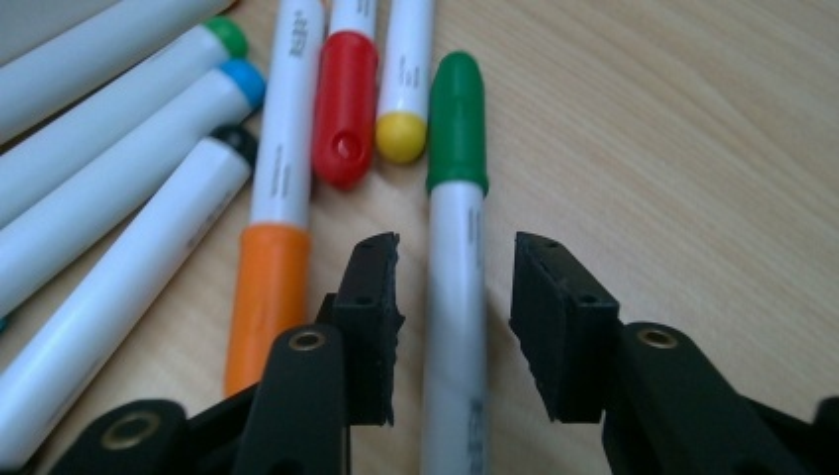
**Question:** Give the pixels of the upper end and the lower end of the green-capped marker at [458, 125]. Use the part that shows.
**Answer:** [459, 52] and [457, 193]

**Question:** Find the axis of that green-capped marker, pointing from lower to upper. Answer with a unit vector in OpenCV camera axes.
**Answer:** [0.05, -0.92, 0.38]

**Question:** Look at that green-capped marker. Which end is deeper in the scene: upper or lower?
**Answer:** the upper end

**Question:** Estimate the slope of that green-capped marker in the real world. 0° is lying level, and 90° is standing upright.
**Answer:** 1 degree

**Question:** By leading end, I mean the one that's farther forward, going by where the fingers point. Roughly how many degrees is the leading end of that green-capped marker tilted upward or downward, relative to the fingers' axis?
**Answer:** upward by 51 degrees

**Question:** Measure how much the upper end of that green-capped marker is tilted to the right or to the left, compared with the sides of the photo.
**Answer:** to the right by 1 degree

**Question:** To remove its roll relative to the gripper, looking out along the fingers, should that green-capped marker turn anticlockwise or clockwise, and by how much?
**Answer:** turn it anticlockwise by 3 degrees

